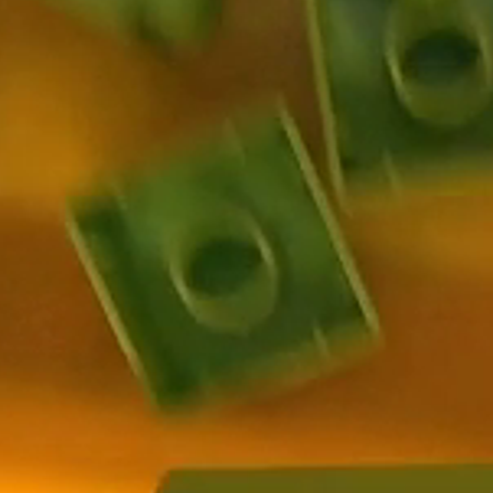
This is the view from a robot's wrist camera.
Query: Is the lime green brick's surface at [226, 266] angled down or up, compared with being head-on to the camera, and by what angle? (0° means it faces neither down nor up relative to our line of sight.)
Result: up by 3°
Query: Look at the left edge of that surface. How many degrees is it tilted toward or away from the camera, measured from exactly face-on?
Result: away from the camera by 7°
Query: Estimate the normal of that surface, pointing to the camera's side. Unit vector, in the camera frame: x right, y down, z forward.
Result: x=-0.11, y=-0.07, z=-0.99
